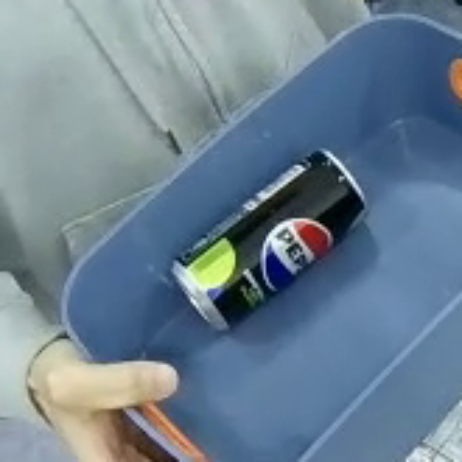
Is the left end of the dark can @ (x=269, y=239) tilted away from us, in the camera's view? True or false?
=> False
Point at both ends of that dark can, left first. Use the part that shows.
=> (x=193, y=306) and (x=348, y=175)
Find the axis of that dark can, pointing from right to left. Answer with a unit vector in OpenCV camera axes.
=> x=-0.77, y=0.63, z=-0.12
